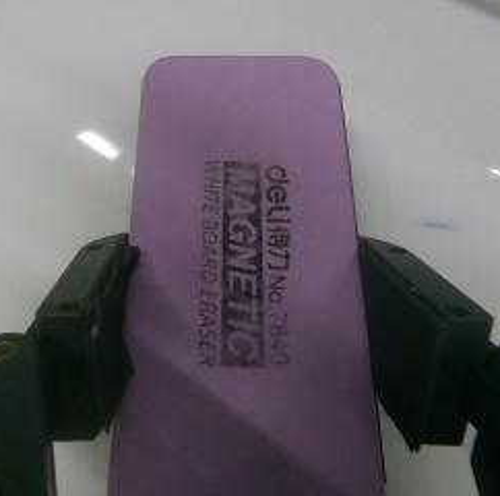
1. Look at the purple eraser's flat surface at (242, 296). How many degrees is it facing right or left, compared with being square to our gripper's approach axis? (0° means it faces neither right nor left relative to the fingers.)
3° left
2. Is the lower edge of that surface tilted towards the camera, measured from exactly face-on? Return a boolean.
true
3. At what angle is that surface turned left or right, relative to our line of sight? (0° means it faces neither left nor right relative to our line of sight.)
4° right
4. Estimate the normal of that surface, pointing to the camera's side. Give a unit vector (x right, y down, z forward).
[0.08, -0.29, -0.95]
